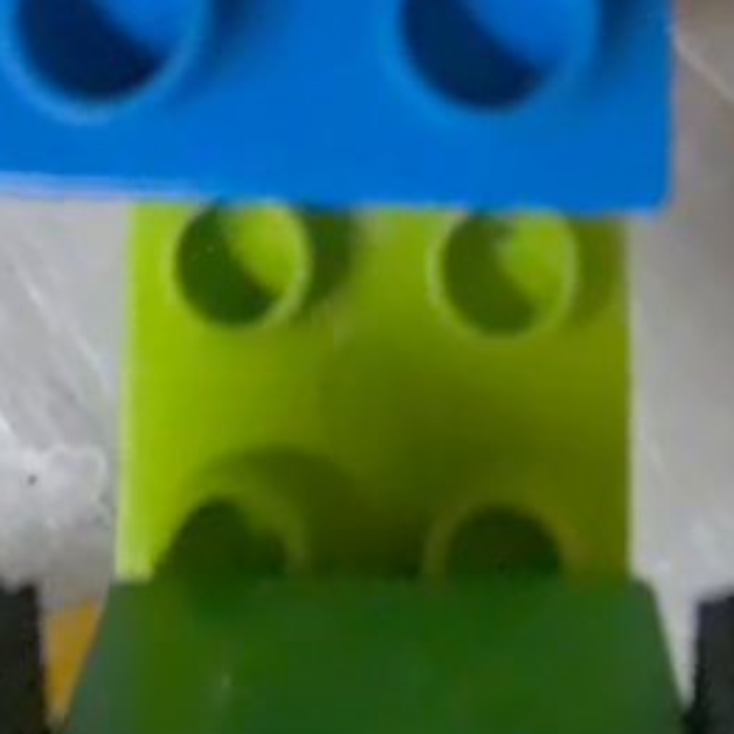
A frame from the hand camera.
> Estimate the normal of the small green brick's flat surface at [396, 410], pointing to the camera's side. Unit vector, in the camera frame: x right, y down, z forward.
(-0.09, 0.24, -0.97)
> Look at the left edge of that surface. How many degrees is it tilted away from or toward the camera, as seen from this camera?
5 deg away
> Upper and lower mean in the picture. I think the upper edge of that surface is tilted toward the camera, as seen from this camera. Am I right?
Yes
